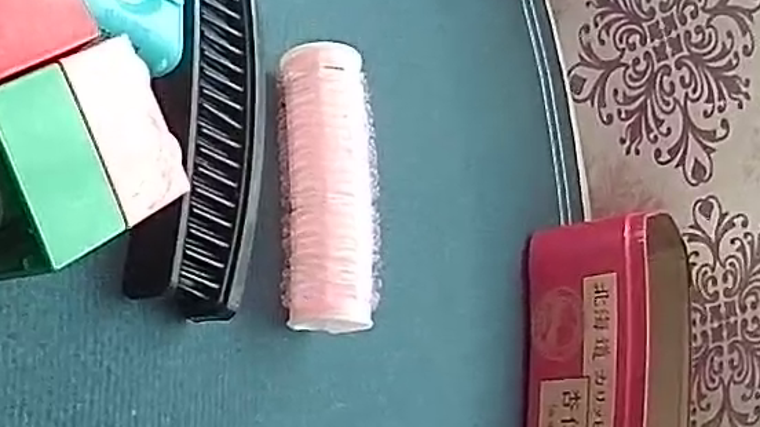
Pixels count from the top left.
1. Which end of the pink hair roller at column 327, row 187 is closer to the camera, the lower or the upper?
lower
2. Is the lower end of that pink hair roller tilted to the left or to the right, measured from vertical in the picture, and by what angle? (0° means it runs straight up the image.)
4 degrees right
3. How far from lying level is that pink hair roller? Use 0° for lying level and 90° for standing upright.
1 degree
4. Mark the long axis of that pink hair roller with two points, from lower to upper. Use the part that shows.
column 331, row 332 and column 311, row 42
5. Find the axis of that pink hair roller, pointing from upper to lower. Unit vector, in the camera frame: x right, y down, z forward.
x=0.08, y=0.97, z=-0.22
